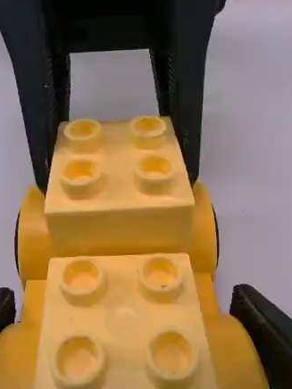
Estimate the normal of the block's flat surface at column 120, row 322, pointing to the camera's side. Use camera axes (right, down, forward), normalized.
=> (0.01, -0.71, -0.71)
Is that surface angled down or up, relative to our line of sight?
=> up
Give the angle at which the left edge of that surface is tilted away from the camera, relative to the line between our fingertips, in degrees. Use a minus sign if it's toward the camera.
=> 1
